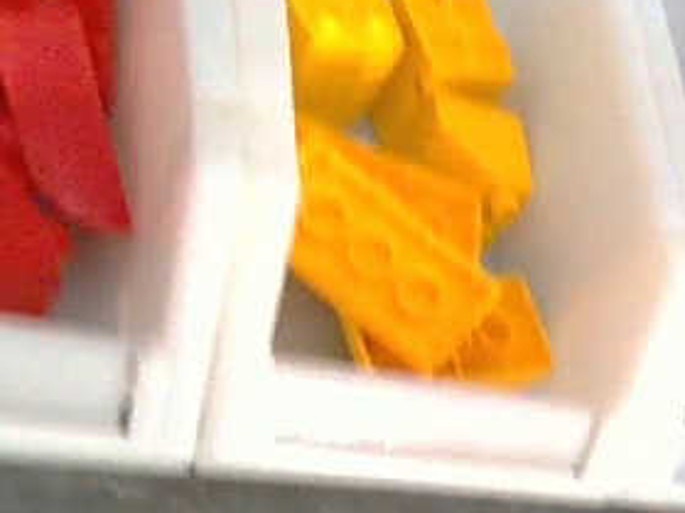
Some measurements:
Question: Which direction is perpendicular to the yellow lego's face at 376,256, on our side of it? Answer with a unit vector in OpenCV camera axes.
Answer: x=0.15, y=-0.41, z=-0.90

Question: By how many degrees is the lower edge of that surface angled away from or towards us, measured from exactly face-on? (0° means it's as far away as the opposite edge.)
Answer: 25° towards

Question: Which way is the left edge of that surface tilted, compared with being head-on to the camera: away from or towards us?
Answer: towards

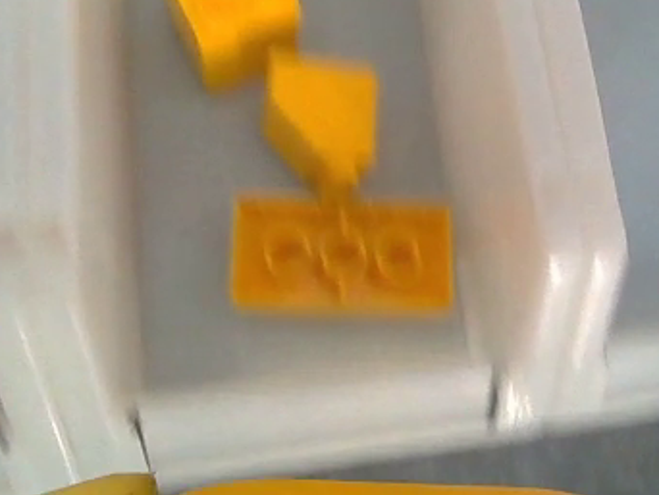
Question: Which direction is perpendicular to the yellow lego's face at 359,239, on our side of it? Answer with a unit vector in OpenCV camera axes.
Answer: x=0.04, y=-0.11, z=-0.99

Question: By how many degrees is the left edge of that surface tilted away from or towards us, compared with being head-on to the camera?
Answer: 4° towards

